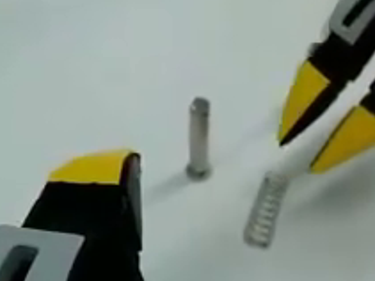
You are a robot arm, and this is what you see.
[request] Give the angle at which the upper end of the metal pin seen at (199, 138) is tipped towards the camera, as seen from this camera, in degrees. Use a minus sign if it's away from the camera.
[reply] 46
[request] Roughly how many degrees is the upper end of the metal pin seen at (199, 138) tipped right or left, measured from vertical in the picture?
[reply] 0 deg
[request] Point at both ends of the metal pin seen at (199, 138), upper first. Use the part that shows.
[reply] (200, 96) and (199, 179)
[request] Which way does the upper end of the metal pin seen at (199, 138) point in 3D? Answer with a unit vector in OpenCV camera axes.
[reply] (0.01, -0.70, -0.71)
